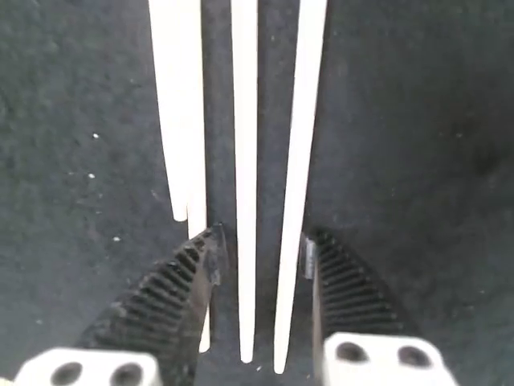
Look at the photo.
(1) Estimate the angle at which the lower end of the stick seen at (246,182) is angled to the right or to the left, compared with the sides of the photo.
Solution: 0 degrees.
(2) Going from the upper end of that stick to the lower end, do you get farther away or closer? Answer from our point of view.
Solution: Farther away.
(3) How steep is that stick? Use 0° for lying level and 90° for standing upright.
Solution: 1 degree.
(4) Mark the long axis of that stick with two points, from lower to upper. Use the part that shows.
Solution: (247,362) and (244,0)
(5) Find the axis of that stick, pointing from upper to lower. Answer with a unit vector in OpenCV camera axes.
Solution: x=-0.01, y=0.88, z=0.47
